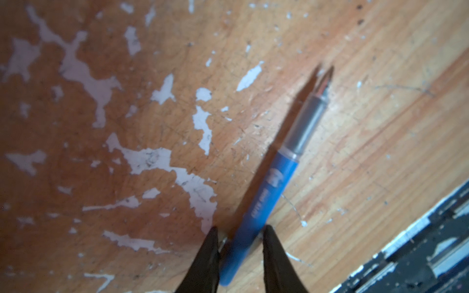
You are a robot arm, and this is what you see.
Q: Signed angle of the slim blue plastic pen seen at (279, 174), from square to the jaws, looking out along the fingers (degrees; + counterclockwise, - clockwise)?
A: -28
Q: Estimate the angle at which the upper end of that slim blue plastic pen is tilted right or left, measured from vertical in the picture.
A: right by 28 deg
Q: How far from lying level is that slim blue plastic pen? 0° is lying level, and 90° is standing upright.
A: 1 deg
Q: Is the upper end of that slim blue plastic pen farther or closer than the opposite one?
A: closer
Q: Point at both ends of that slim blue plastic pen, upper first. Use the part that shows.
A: (335, 68) and (220, 284)
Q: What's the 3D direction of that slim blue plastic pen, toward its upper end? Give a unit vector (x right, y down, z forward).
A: x=0.44, y=-0.88, z=-0.19
